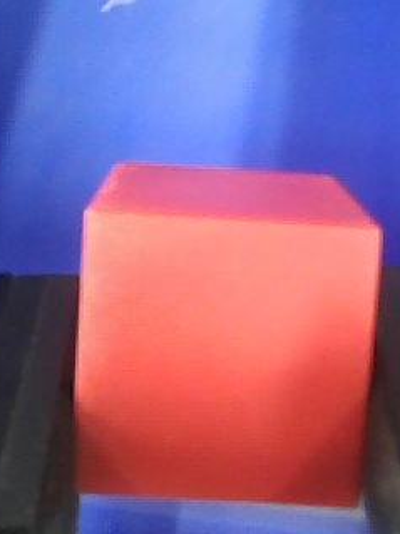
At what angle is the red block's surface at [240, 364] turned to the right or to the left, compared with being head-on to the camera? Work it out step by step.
Normal (right, down, forward): [0.00, 0.40, -0.92]
Result: 3 degrees right
